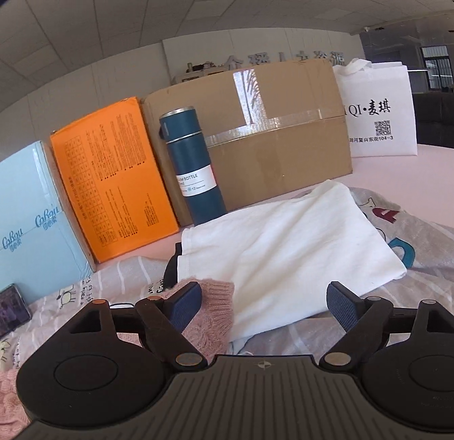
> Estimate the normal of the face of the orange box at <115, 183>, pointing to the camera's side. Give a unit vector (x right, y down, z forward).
x=0.20, y=0.28, z=-0.94
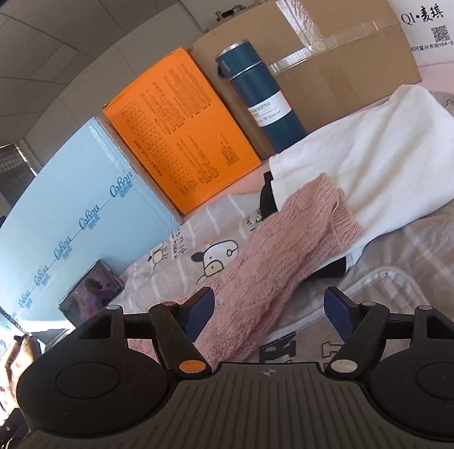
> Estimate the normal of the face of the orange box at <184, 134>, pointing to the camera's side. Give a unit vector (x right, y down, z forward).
x=0.00, y=0.48, z=-0.88
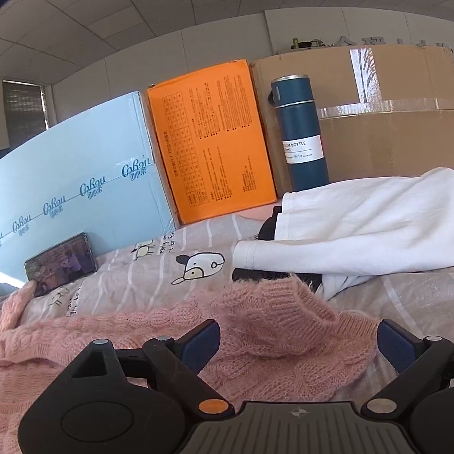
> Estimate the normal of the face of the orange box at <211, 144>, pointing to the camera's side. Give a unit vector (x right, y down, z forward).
x=-0.14, y=0.33, z=-0.93
